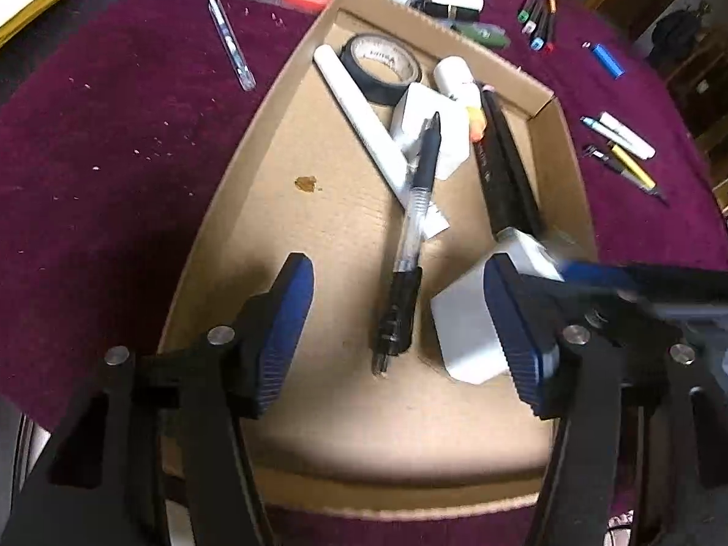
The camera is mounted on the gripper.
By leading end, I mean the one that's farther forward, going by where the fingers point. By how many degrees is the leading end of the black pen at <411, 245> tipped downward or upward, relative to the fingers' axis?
Up by 42°.

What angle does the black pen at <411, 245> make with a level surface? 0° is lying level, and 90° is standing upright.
8°.

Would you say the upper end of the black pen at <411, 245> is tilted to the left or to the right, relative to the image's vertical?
Right.

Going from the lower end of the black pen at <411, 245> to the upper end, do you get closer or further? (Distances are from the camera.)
Further.

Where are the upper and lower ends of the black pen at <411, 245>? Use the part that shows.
<434, 112> and <385, 376>

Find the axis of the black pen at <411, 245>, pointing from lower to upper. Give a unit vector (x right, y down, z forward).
x=0.22, y=-0.95, z=0.24

